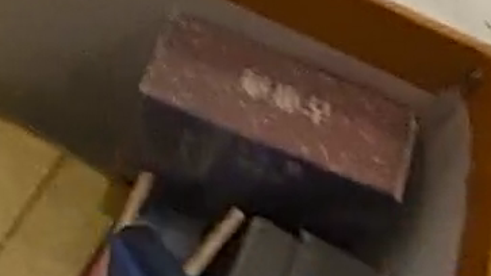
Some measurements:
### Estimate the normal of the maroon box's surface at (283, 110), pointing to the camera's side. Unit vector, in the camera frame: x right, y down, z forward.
x=0.24, y=-0.42, z=-0.88

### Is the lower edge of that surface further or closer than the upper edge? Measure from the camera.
closer

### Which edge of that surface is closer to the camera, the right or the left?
the left edge

